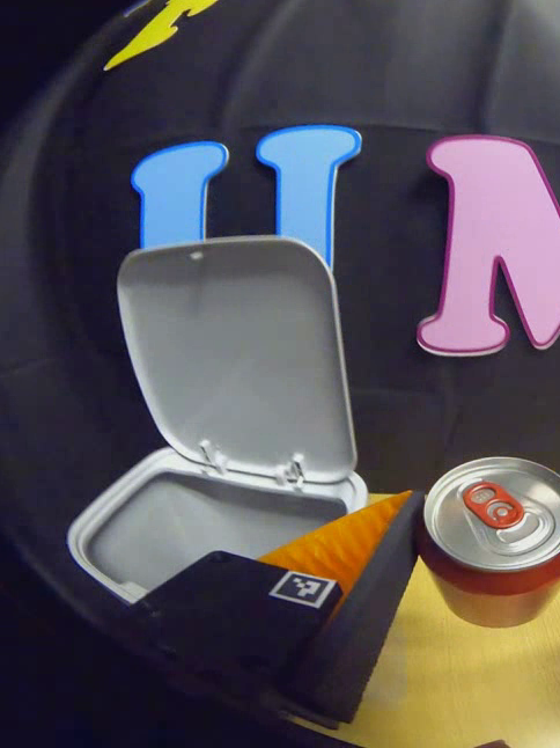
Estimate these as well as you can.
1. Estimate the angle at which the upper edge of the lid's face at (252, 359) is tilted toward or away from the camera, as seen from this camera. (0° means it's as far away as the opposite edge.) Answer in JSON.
{"direction": "toward", "degrees": 24}
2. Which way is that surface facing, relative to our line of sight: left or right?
left
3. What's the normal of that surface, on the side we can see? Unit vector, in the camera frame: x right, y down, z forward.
(-0.37, 0.41, -0.84)
